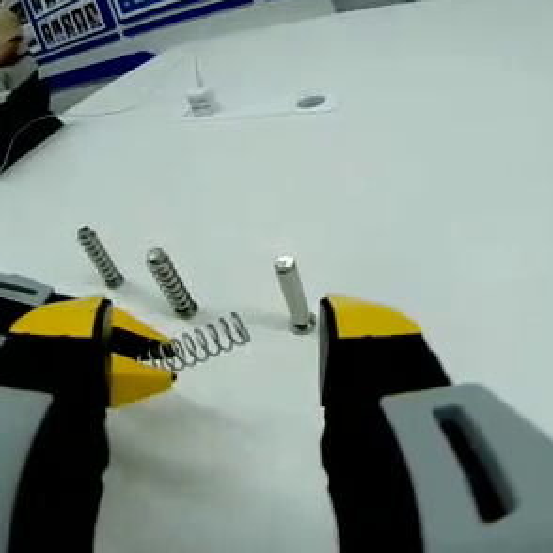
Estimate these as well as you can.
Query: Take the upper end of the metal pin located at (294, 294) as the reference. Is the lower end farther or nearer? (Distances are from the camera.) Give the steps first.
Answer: Ends: lower (306, 333); upper (282, 255)
Axis, upper to lower (right, down, forward): [0.23, 0.67, 0.70]
Result: farther
